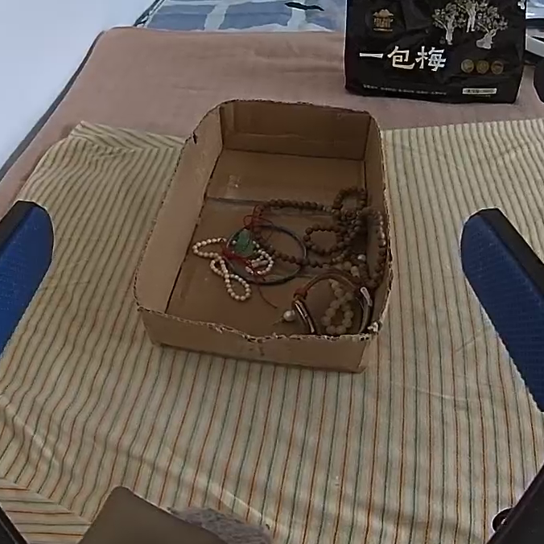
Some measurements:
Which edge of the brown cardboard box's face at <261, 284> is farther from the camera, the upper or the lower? Upper
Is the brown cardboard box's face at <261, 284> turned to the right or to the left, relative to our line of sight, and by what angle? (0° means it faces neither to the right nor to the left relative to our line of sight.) Left by 4°
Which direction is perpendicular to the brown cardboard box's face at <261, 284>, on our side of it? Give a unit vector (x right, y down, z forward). (-0.04, -0.60, -0.80)
